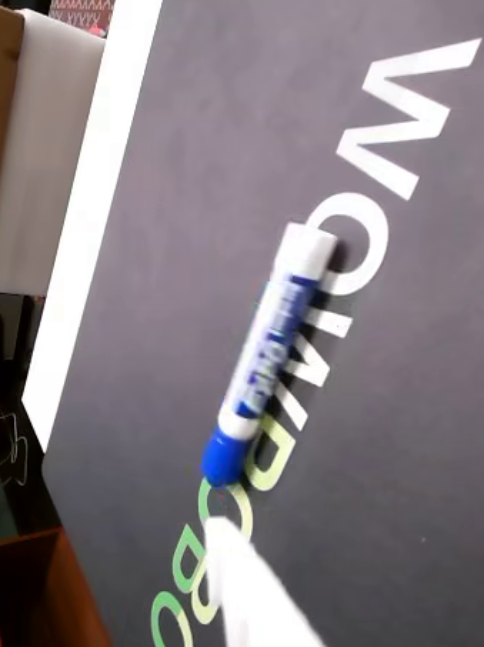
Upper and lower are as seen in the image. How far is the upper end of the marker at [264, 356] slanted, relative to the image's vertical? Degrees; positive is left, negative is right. -22
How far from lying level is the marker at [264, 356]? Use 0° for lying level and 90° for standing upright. 1 deg
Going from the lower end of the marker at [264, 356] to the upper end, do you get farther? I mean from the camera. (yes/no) no
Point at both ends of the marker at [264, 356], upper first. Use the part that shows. [316, 228] and [212, 485]
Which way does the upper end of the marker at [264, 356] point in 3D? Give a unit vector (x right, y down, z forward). x=0.34, y=-0.90, z=-0.28
